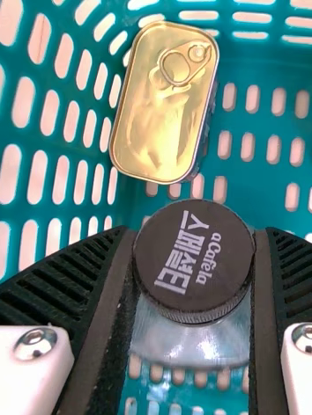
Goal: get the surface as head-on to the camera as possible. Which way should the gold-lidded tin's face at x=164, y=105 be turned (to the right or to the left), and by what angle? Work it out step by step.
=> Normal (right, down, forward): (-0.22, 0.03, -0.97)
Result: turn it to the right by 12 degrees
